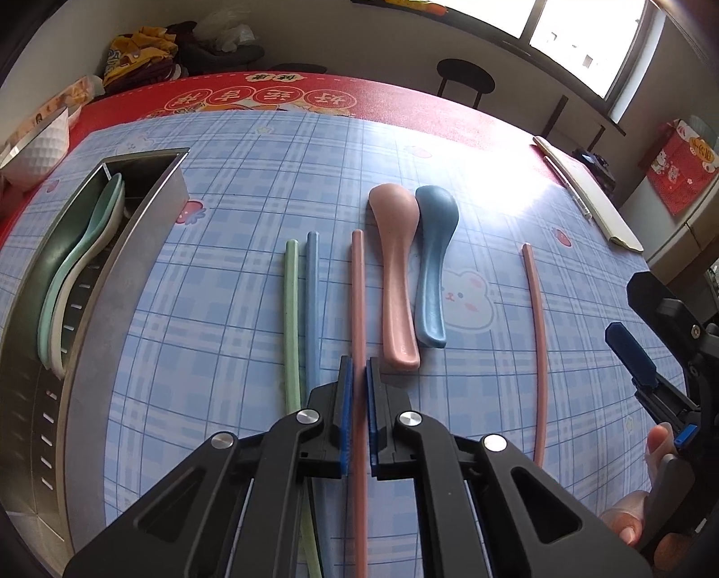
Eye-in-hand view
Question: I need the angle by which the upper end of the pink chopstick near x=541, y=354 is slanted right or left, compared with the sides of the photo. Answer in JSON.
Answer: {"direction": "left", "degrees": 3}

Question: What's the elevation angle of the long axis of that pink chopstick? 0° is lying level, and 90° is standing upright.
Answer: 1°

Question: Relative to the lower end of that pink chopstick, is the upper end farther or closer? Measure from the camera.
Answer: farther

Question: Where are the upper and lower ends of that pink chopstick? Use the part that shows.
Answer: x=526, y=243 and x=537, y=466

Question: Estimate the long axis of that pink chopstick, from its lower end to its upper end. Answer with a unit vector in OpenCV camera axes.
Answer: [0.22, -0.81, 0.54]

